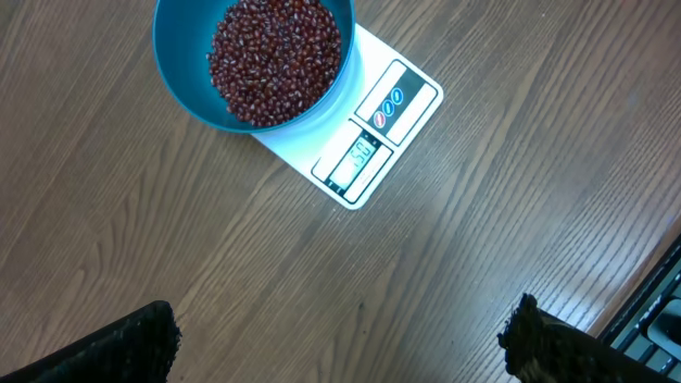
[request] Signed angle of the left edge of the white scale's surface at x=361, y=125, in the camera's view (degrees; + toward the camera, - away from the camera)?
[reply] -2
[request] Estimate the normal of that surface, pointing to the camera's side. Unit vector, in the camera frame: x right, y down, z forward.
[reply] (-0.09, 0.04, -1.00)
